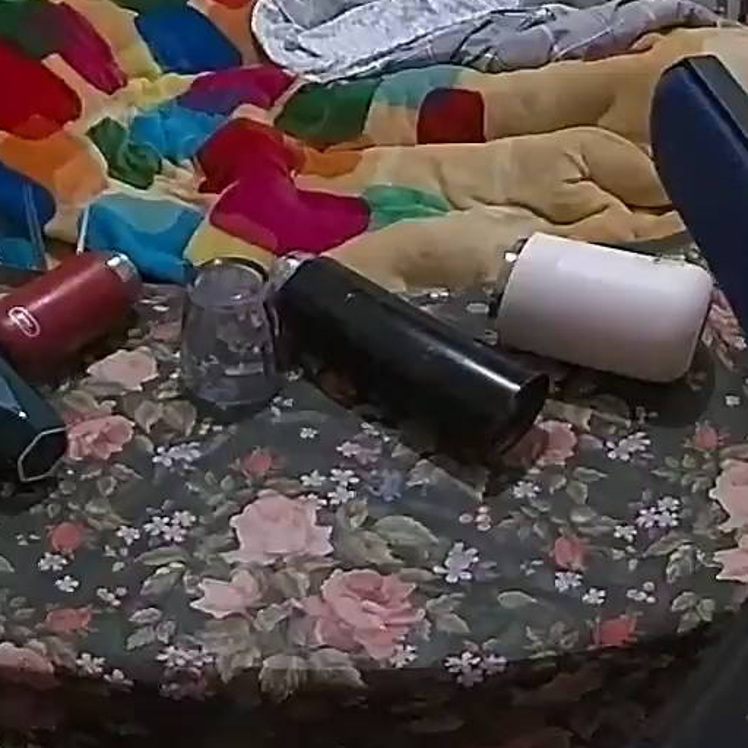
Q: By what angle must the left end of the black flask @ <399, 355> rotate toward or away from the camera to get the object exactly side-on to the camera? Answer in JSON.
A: {"turn": "toward", "degrees": 27}
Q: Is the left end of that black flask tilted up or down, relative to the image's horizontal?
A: up
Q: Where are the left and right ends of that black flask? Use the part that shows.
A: <275, 269> and <526, 433>
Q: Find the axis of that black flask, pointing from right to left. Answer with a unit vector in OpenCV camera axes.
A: x=-0.71, y=-0.54, z=0.46
